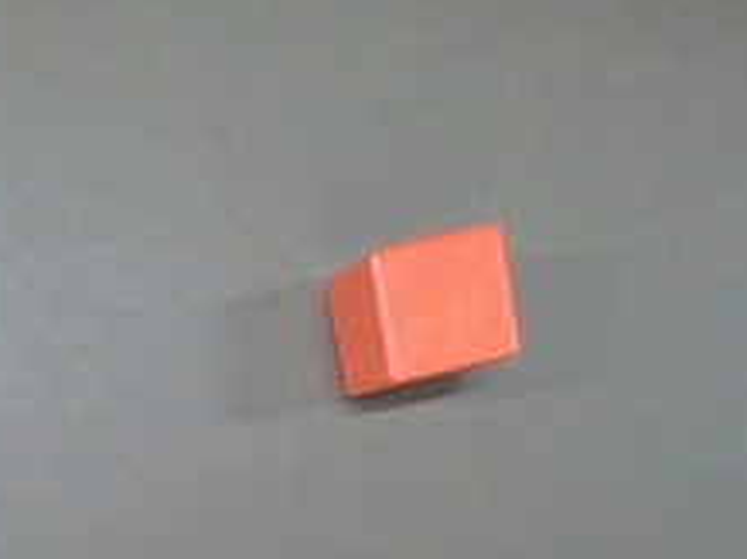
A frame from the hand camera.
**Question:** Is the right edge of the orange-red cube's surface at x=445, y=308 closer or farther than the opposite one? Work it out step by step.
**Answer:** Normal (right, down, forward): [0.34, -0.17, -0.93]
Result: Farther.

